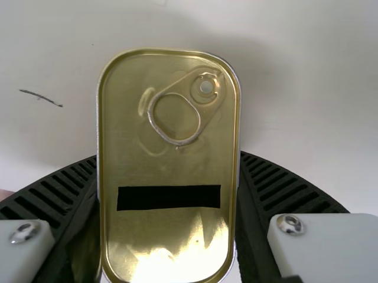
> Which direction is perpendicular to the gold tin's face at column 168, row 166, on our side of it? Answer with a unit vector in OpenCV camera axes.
(0.12, 0.04, -0.99)
